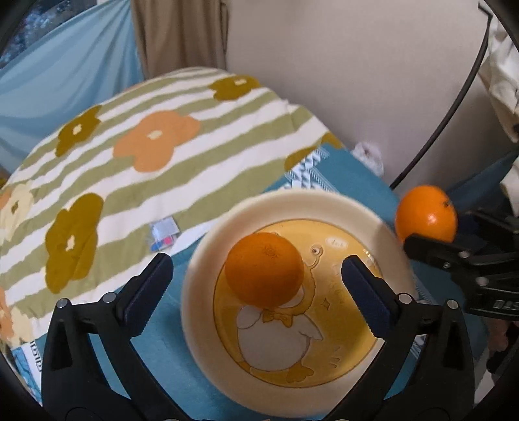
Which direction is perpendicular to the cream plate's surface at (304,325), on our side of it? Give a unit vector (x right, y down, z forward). [0.08, -0.51, -0.86]
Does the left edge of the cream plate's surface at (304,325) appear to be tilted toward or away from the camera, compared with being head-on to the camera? Toward the camera.
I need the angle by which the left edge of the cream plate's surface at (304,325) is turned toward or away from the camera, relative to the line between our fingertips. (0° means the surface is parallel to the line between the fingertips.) 3° toward the camera.
